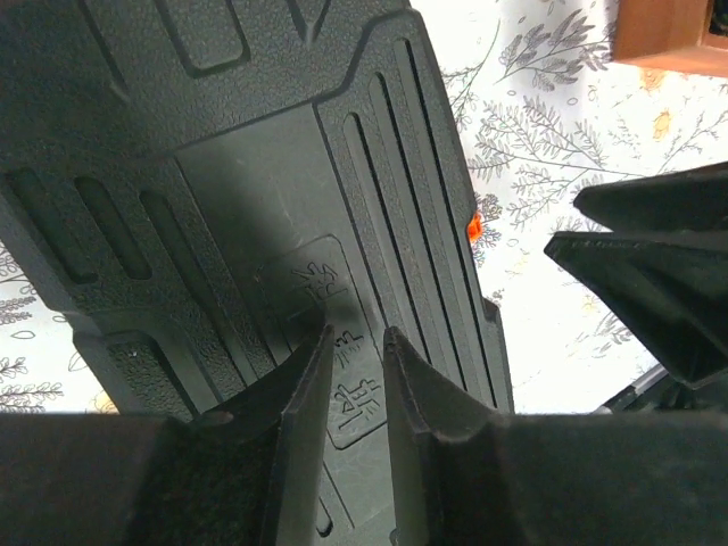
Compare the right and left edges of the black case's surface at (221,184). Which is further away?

The right edge.

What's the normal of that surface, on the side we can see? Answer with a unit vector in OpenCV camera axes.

x=0.43, y=0.26, z=-0.86

